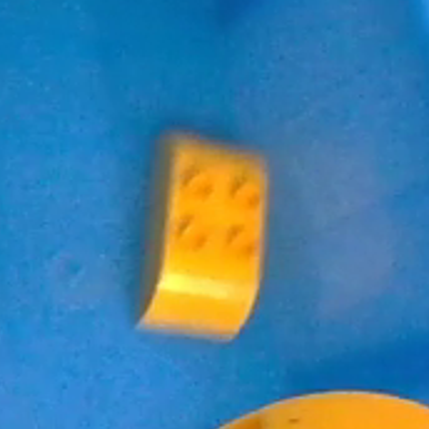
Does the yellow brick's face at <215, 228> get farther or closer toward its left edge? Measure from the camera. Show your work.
Normal (right, down, forward): (0.34, -0.31, -0.89)
Result: Closer
